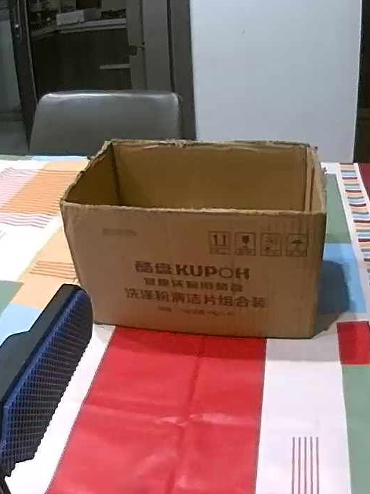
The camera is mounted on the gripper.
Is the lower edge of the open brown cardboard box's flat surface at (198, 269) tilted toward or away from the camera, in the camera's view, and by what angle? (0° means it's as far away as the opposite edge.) 40° away from the camera
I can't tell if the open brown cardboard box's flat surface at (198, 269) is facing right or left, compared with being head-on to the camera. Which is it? Left
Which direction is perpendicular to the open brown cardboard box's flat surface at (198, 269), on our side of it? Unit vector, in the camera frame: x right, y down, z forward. [-0.19, 0.60, -0.78]
